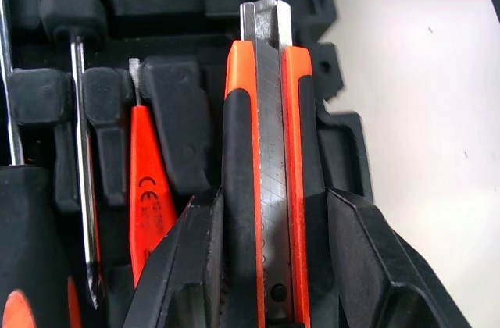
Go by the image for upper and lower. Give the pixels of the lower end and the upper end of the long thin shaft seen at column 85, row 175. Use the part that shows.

column 97, row 307 and column 74, row 37

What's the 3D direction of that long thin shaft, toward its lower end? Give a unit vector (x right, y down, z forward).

(0.14, 0.98, -0.16)

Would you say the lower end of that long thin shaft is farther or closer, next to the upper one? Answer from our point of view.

closer

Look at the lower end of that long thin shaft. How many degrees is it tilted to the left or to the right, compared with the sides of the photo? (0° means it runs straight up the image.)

to the right by 5 degrees

